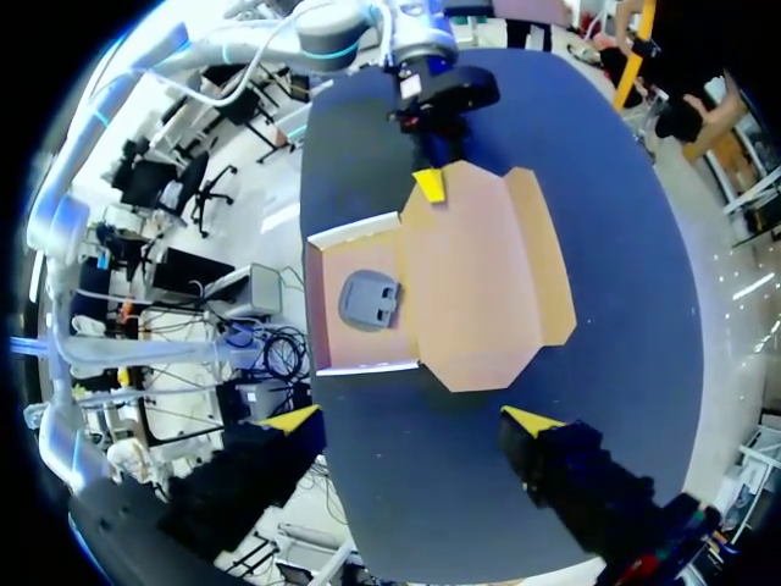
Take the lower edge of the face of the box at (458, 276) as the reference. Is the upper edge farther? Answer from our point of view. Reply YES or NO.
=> YES
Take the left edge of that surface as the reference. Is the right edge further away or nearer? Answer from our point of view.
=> nearer
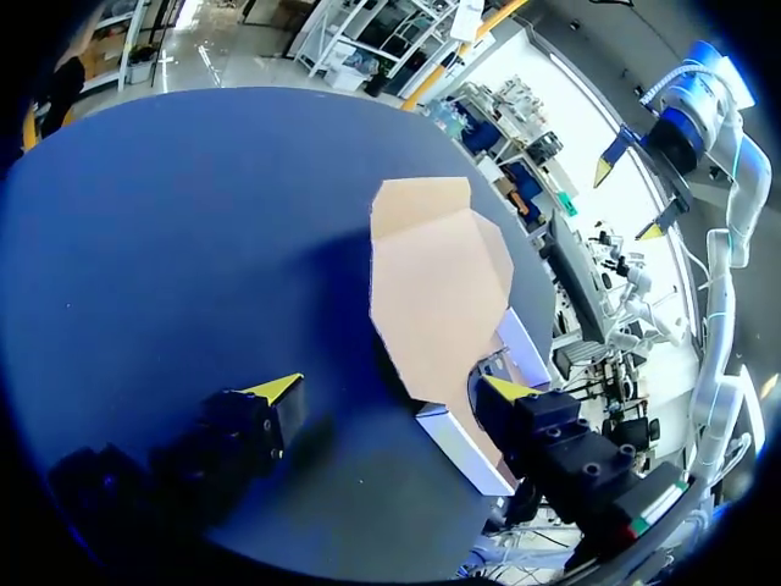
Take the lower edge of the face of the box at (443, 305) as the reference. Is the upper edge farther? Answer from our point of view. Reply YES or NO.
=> YES
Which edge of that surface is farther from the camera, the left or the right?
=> right
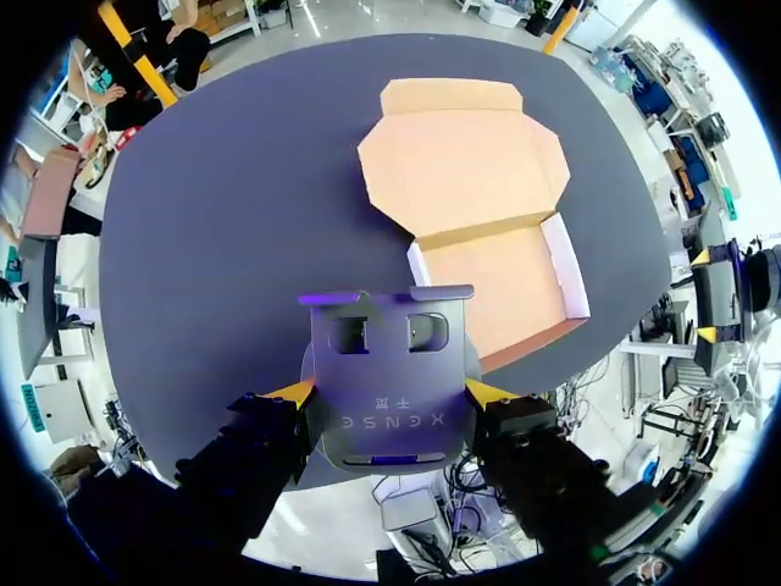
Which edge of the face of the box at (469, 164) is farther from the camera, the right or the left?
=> right
